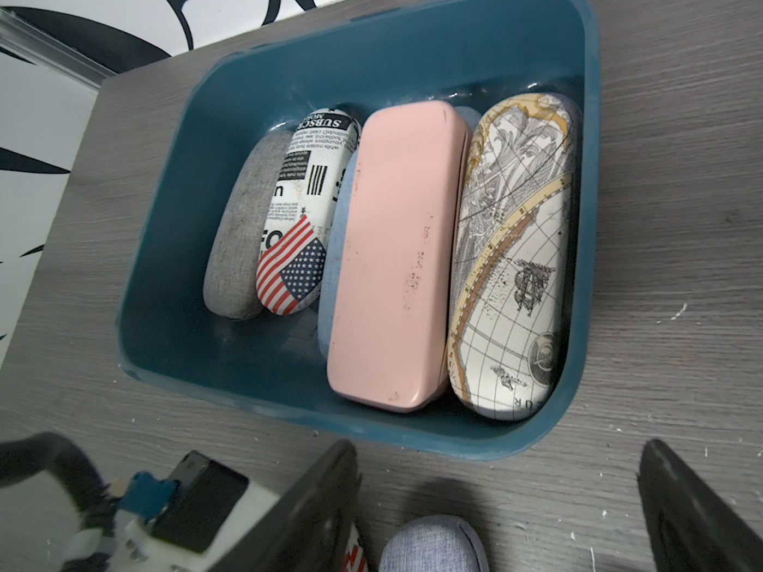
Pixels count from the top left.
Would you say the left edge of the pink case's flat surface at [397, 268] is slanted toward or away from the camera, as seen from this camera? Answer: away from the camera
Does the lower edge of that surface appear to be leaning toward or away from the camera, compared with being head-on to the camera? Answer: toward the camera
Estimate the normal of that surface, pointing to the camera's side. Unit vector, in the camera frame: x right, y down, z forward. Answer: x=-0.61, y=-0.10, z=-0.78
